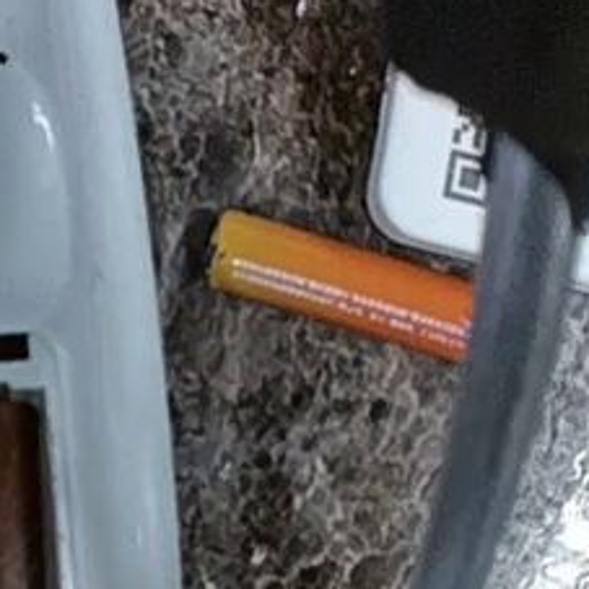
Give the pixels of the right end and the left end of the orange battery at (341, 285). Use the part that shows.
(471, 327) and (210, 246)
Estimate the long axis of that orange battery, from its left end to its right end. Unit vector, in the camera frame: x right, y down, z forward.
[0.96, 0.28, 0.03]
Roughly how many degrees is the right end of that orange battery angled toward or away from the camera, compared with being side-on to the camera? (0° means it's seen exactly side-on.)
5° away.
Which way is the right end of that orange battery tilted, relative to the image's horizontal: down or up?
Down.
